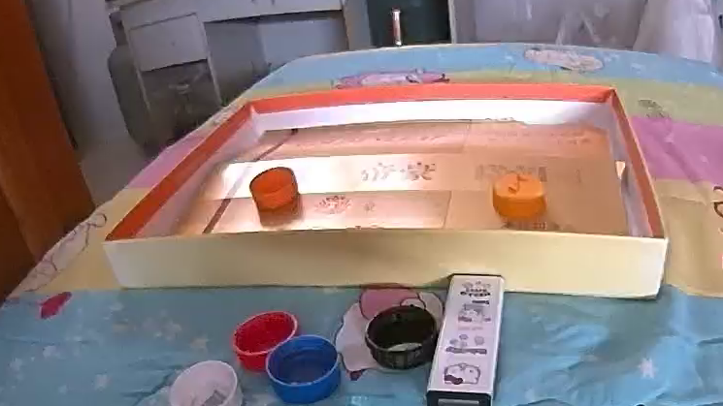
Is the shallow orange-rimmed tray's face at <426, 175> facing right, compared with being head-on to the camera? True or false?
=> False
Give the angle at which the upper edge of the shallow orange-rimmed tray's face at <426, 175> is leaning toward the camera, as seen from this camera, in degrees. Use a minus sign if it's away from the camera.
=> -64
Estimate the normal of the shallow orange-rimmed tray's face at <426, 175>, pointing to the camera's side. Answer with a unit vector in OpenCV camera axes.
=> [-0.15, -0.88, -0.46]
